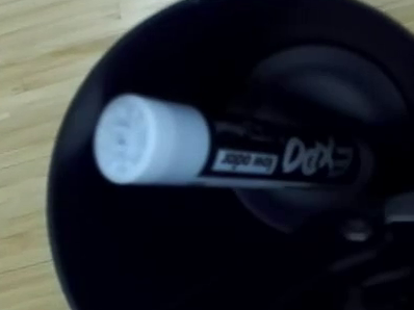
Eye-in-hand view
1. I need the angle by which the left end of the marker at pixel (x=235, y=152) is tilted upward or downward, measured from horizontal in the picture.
5 degrees upward
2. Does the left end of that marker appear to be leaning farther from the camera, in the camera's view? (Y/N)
N
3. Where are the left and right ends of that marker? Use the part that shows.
(x=93, y=141) and (x=371, y=163)
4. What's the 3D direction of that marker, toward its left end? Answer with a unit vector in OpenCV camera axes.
(-0.65, -0.05, -0.76)
